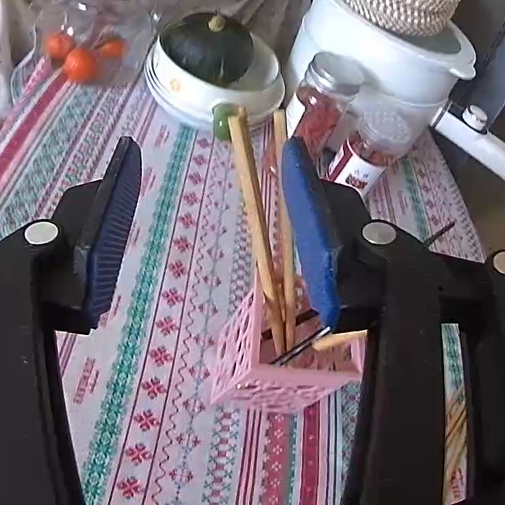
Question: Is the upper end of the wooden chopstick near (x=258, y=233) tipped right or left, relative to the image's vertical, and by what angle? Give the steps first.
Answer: Ends: upper (x=236, y=113); lower (x=280, y=352)
Result: 11° left

